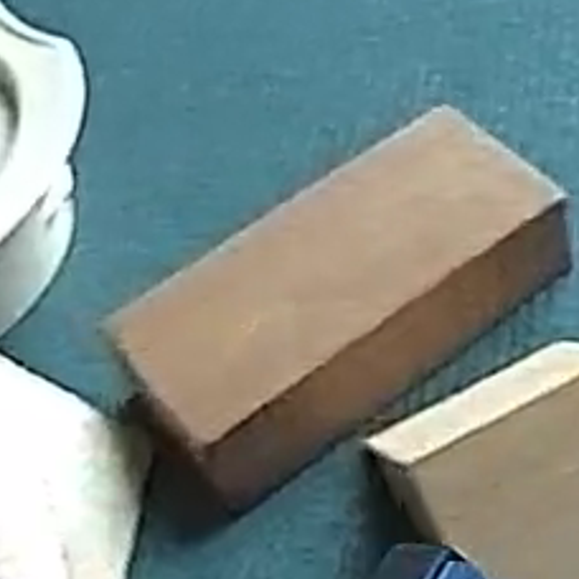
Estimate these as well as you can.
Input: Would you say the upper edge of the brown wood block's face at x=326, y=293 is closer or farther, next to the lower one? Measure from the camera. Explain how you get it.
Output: Normal (right, down, forward): (-0.22, -0.64, -0.74)
Result: Farther
